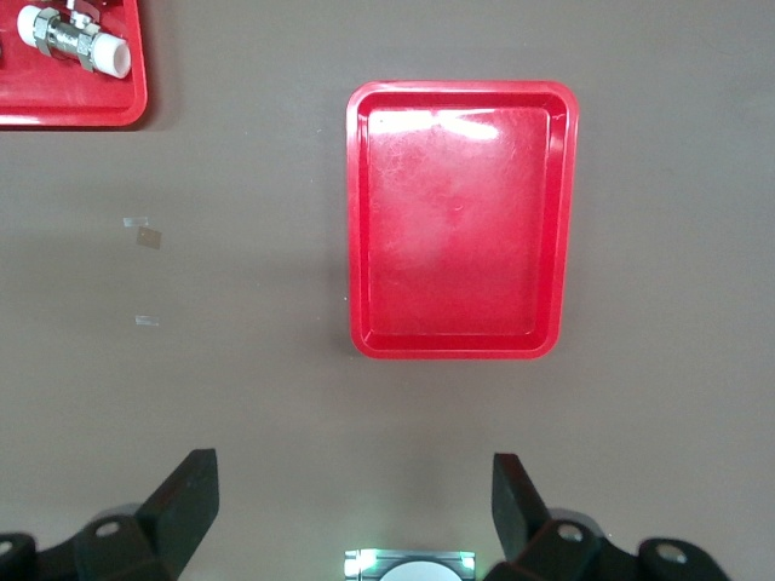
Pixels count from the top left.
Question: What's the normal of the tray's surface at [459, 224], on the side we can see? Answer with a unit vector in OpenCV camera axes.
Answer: [-0.02, 0.25, -0.97]

